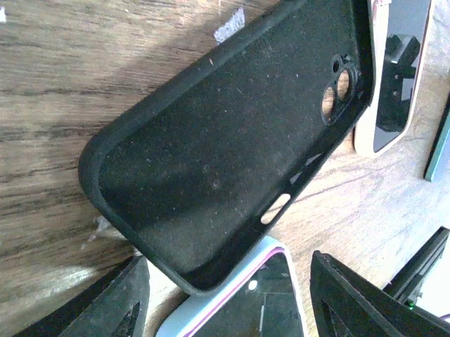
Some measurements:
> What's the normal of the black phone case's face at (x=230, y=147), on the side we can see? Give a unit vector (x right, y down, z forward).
(0.65, 0.24, -0.72)
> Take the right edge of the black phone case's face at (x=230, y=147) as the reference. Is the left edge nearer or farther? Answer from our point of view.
nearer
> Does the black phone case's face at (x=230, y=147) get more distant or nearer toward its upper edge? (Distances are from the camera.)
nearer
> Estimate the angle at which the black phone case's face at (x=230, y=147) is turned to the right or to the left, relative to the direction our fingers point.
to the right by 42°
